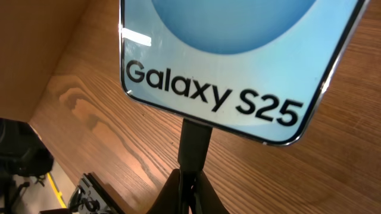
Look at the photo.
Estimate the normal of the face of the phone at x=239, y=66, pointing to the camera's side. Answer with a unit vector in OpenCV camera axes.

[-0.36, 0.24, -0.90]

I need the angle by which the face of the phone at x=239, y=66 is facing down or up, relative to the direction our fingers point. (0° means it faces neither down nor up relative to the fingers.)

up by 10°

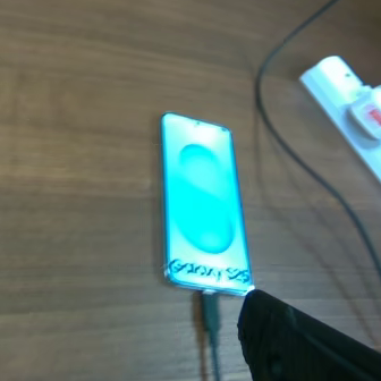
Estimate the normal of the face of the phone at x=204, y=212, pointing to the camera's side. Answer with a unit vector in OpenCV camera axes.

[0.53, -0.39, -0.75]

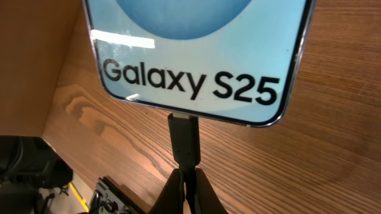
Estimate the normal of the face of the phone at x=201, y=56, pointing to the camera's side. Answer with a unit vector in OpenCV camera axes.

[-0.36, 0.37, -0.86]

